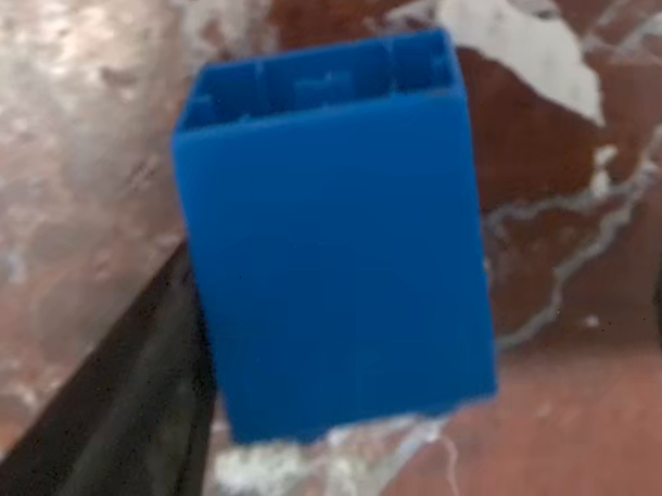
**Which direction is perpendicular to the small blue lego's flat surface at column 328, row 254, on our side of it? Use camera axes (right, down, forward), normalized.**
[-0.01, 0.62, -0.79]

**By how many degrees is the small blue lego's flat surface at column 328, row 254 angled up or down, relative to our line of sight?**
down by 38°

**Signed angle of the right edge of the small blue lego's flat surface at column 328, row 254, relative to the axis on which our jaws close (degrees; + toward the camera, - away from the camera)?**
-6

